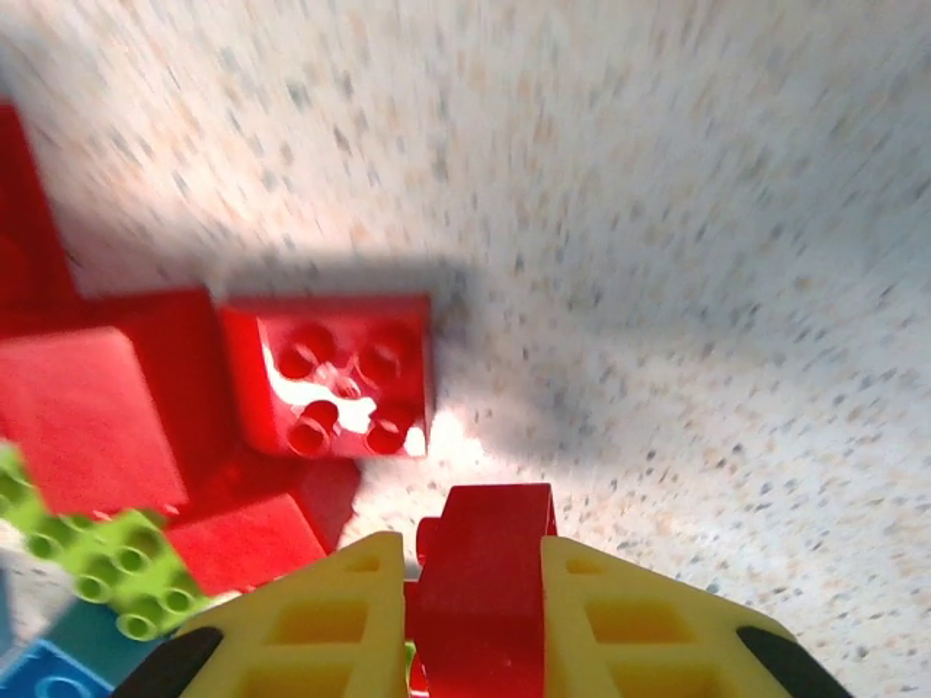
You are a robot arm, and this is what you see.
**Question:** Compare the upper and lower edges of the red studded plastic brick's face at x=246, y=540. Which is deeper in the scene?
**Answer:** The lower edge

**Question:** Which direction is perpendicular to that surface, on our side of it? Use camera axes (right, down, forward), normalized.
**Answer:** x=0.00, y=0.36, z=-0.93

